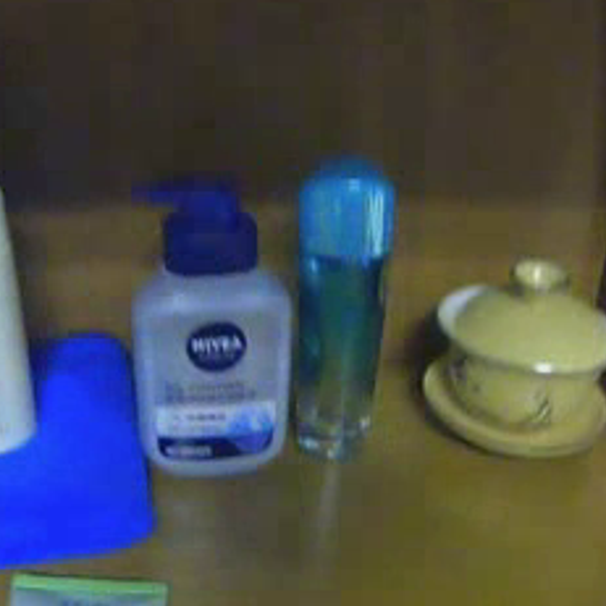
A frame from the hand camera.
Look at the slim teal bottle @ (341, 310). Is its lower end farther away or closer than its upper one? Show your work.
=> Ends: lower (327, 460); upper (345, 160)
Axis, upper to lower (right, down, forward): (-0.03, 0.89, 0.45)
Result: Farther away
